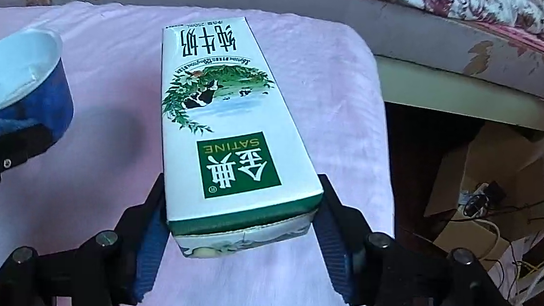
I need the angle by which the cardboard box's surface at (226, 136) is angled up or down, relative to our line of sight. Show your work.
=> Normal (right, down, forward): (0.06, -0.59, -0.81)
Result: 39 deg up
